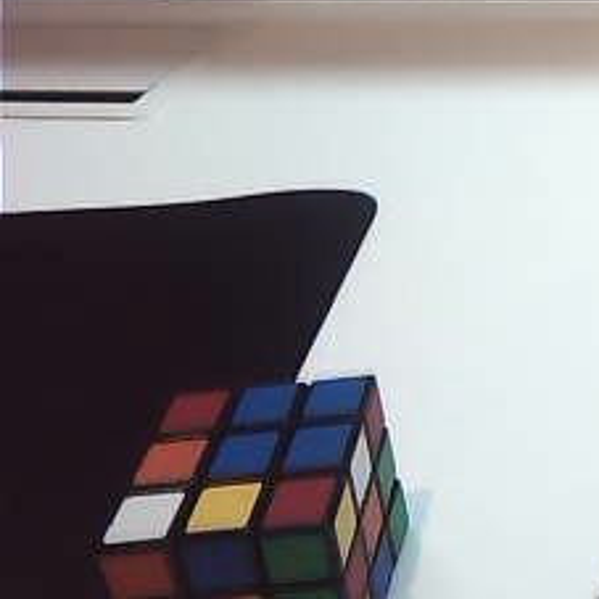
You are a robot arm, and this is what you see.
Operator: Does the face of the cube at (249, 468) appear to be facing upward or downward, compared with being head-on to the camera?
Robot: up
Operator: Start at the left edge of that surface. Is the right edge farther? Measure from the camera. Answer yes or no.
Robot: no
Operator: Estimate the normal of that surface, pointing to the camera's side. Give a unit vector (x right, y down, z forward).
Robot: (-0.21, -0.81, -0.55)
